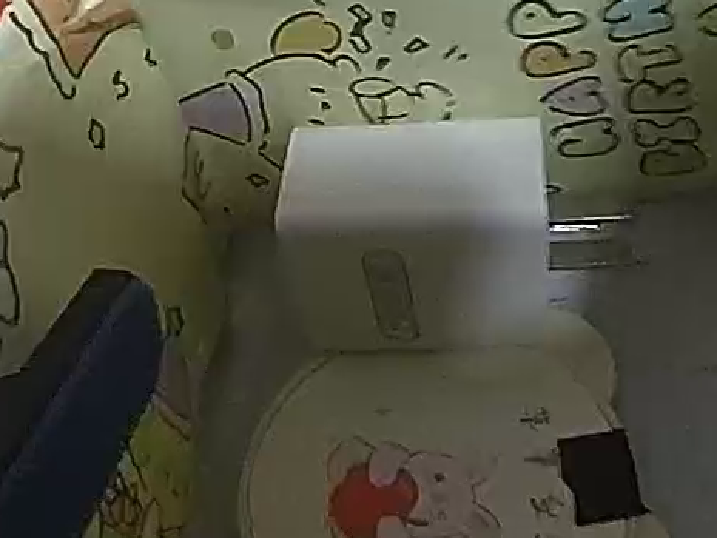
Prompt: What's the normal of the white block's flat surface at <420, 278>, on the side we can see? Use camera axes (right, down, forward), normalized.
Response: (-0.03, 0.80, -0.61)

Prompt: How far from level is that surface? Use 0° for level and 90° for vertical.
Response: 77 degrees.

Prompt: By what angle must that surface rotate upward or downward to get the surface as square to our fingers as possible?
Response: Turn it up by 23 degrees.

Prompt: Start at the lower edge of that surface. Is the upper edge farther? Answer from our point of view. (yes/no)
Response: No.

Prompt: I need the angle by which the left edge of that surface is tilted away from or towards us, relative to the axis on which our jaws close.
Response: Towards by 3 degrees.

